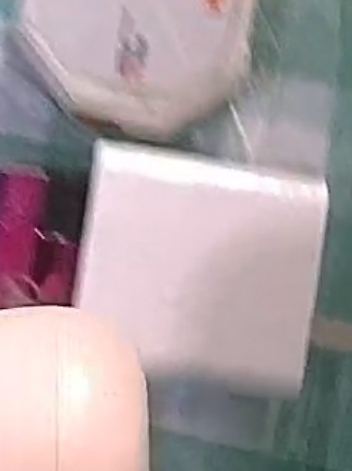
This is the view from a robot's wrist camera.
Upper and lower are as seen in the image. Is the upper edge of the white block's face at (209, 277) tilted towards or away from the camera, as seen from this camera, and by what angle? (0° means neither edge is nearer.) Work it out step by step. Normal (right, down, forward): (0.08, -0.04, -1.00)
Result: 0°
